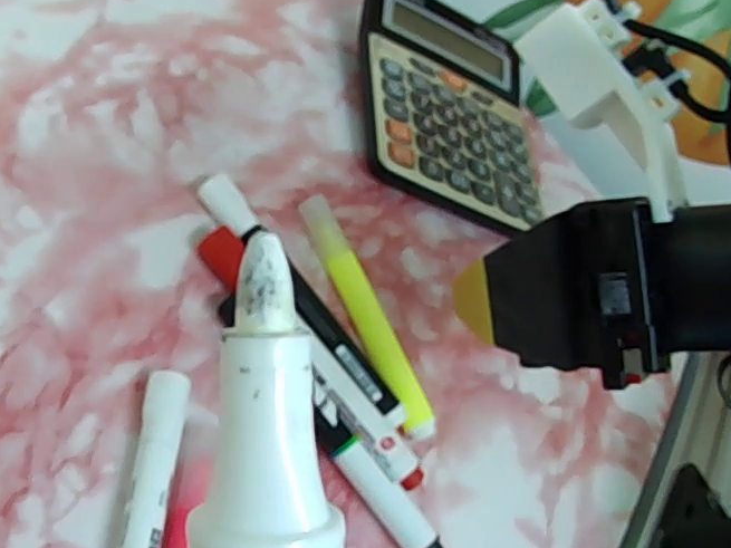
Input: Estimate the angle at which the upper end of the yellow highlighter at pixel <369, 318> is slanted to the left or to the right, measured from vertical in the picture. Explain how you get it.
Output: Ends: upper <306, 200>; lower <430, 438>
Result: 28 degrees to the left.
